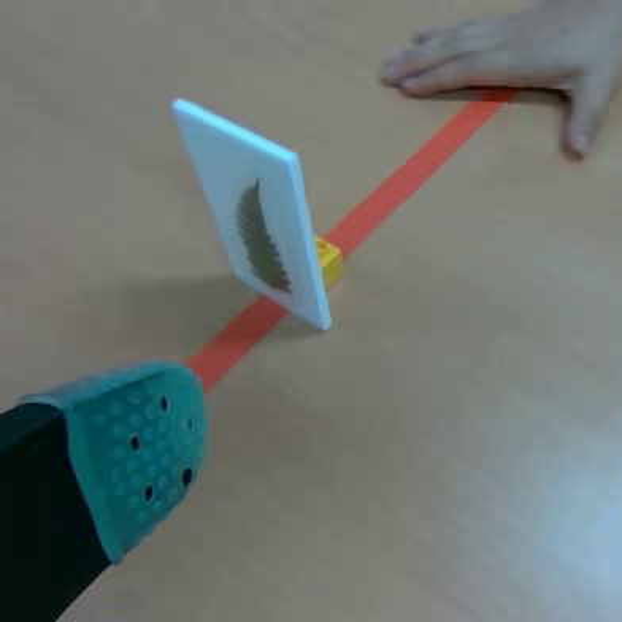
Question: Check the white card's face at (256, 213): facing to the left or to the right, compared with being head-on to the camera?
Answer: Left.

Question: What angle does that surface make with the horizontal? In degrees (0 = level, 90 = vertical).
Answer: 86 deg.

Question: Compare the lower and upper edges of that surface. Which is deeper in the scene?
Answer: Lower.

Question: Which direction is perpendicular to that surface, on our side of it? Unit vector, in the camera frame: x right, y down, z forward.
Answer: (-0.63, 0.66, -0.41)

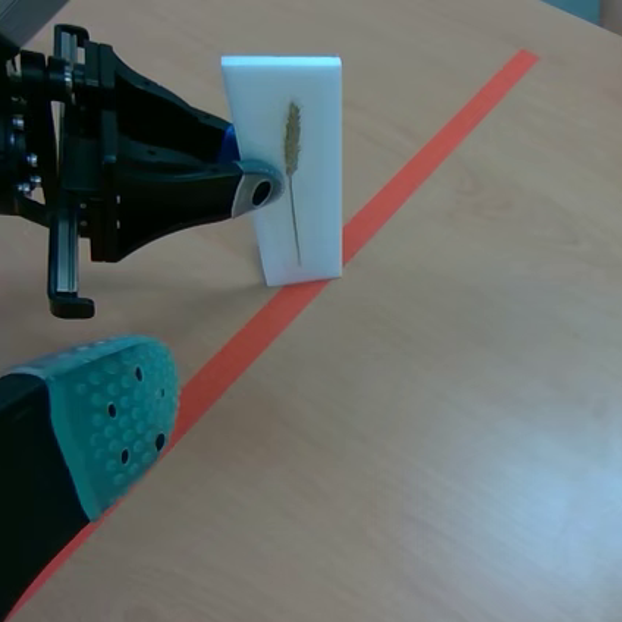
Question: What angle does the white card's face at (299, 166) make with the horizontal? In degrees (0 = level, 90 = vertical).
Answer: 89 deg.

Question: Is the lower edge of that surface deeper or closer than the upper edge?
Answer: Deeper.

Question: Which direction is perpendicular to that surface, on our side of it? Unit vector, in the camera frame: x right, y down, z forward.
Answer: (0.14, 0.80, -0.58)

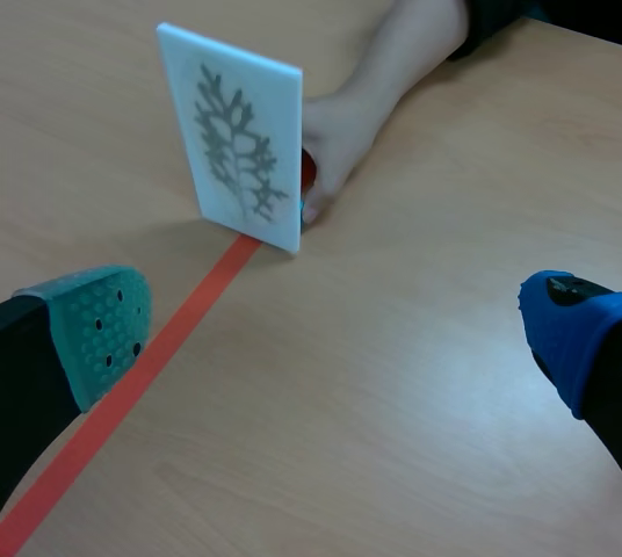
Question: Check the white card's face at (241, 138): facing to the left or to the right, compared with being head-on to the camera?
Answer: Left.

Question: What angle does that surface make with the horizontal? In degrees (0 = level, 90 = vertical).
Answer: 81 deg.

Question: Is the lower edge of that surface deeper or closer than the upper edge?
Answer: Deeper.

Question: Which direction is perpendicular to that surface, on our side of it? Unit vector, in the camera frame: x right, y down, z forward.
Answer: (-0.45, 0.71, -0.54)

